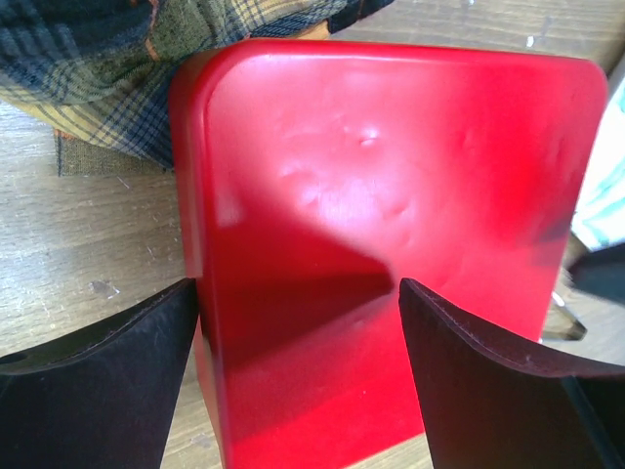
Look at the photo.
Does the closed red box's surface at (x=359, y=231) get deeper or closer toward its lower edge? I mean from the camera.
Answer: deeper
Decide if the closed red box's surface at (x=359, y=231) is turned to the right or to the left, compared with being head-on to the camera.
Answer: right
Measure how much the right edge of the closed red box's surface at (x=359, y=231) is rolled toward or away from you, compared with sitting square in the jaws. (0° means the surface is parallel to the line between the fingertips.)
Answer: away by 24 deg
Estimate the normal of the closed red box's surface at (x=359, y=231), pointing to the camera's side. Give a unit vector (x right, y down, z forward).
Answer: x=0.40, y=0.33, z=-0.85
